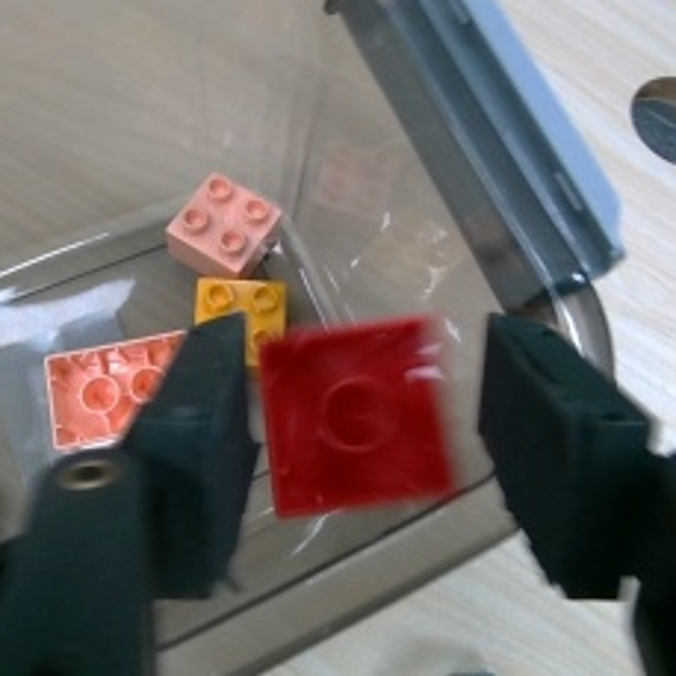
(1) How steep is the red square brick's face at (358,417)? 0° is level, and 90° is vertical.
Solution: 10 degrees.
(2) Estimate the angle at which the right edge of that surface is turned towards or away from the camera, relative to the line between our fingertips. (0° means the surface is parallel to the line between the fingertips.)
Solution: Towards the camera by 2 degrees.
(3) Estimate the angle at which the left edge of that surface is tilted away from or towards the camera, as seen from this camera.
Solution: Towards the camera by 2 degrees.
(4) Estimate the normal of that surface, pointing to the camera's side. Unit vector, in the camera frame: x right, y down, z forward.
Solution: x=0.01, y=-0.15, z=-0.99
